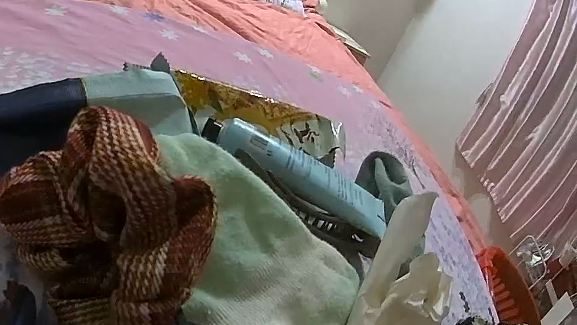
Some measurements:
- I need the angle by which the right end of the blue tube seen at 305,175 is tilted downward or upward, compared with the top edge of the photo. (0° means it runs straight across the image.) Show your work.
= Ends: right 385,231; left 219,125
Result: Down by 33 degrees.
